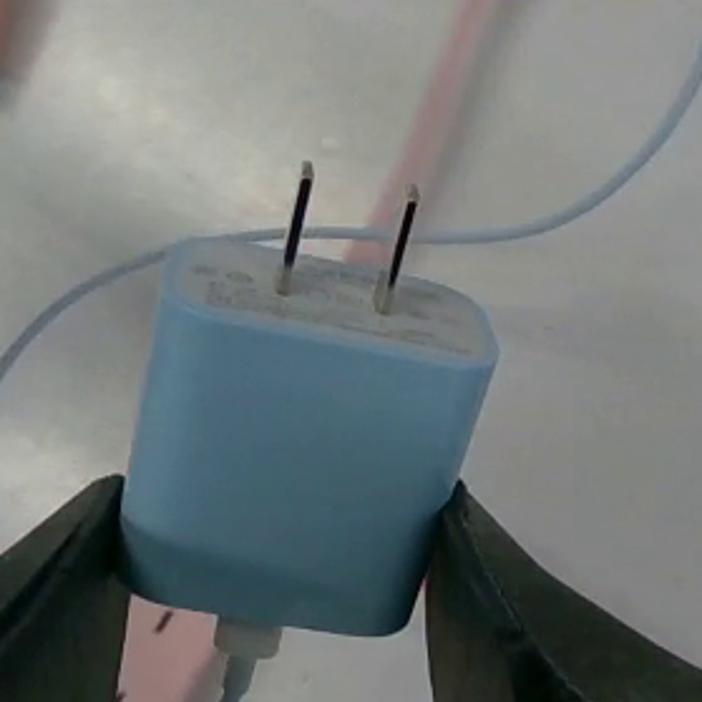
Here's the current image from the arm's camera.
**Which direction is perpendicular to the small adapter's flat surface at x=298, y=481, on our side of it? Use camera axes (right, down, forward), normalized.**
[0.02, 0.41, -0.91]

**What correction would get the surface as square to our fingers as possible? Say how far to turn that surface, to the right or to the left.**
0 degrees.

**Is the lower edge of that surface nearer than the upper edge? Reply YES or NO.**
NO

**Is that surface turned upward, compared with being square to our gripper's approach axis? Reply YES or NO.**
YES

